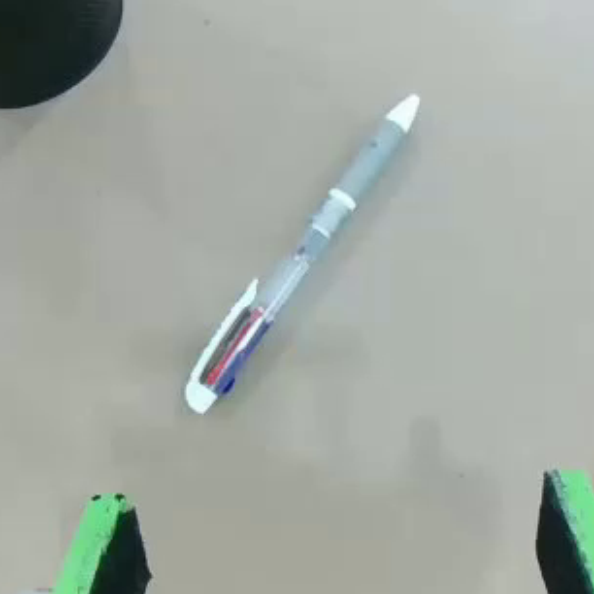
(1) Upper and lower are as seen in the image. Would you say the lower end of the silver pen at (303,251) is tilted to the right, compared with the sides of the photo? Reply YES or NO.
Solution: NO
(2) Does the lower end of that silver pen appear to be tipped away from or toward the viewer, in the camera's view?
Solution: toward
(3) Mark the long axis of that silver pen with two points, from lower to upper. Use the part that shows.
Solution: (189,406) and (420,99)
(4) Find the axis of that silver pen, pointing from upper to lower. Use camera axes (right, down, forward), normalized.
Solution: [-0.59, 0.80, -0.15]
